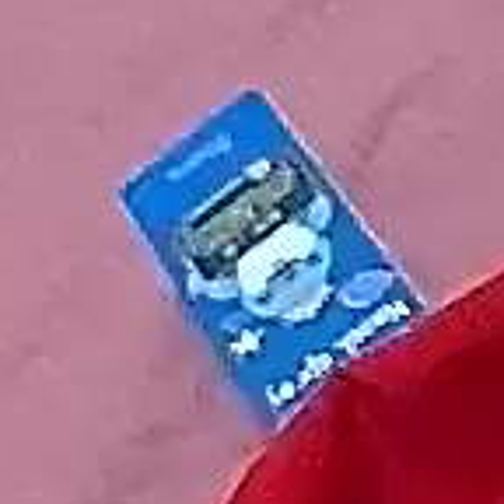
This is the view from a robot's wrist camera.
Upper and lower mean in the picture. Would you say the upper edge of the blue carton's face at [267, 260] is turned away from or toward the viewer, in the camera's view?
Away
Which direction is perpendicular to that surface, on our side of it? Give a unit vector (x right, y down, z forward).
(-0.47, -0.63, -0.62)
